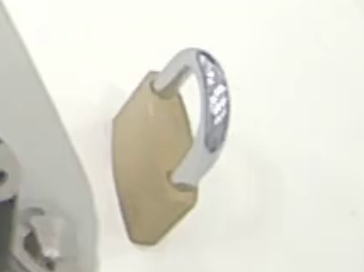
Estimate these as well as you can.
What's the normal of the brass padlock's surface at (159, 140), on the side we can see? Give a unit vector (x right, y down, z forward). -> (-0.89, -0.08, -0.46)
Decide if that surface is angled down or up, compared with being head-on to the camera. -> up
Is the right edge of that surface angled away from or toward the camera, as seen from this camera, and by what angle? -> toward by 64 degrees
